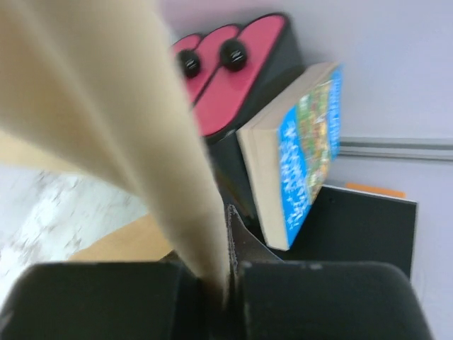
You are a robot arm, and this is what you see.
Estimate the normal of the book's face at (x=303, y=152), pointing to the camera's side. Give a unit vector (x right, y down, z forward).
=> [0.83, 0.13, -0.55]
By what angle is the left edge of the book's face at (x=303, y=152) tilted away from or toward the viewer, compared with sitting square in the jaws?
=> toward by 55 degrees
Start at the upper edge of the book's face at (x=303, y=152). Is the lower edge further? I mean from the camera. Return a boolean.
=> true
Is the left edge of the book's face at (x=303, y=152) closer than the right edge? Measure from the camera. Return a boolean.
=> true
